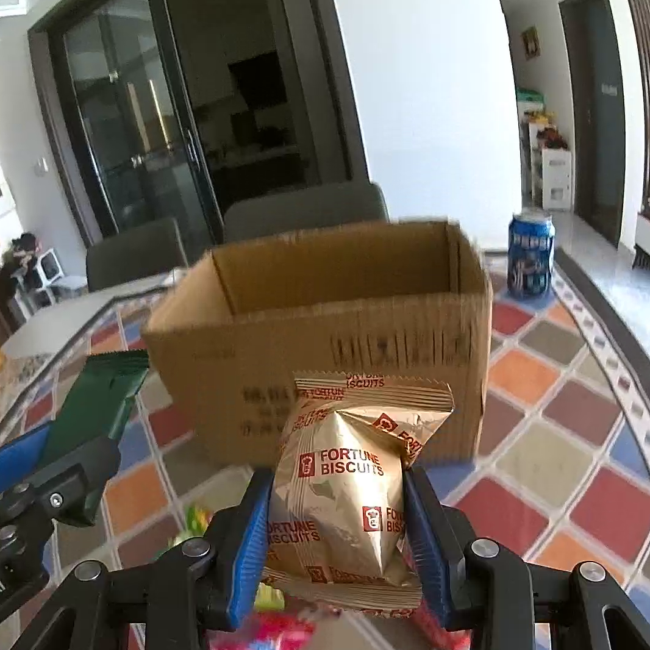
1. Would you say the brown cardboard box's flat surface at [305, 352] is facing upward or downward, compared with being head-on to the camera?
downward
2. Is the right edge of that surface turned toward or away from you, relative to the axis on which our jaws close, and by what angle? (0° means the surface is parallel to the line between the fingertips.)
7 degrees toward me
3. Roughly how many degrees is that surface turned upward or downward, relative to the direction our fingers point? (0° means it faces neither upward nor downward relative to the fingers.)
27 degrees downward
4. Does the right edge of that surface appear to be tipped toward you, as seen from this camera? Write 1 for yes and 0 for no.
1
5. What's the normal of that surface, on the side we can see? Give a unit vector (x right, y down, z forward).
x=-0.15, y=0.56, z=-0.81
